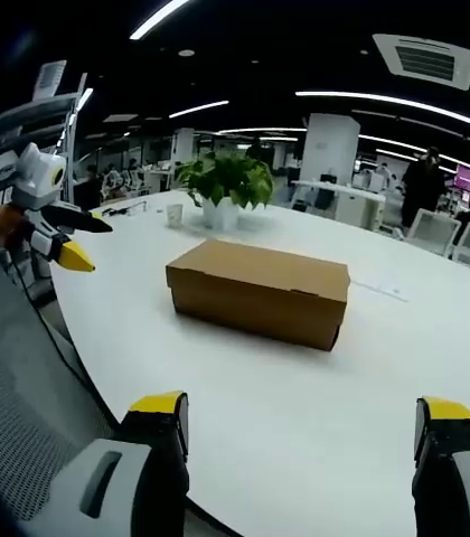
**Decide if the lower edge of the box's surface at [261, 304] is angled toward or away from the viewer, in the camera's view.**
Away from the viewer.

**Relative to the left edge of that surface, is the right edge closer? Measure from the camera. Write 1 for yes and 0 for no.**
1

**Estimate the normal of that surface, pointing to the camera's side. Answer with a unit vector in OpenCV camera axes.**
[-0.41, 0.42, -0.80]

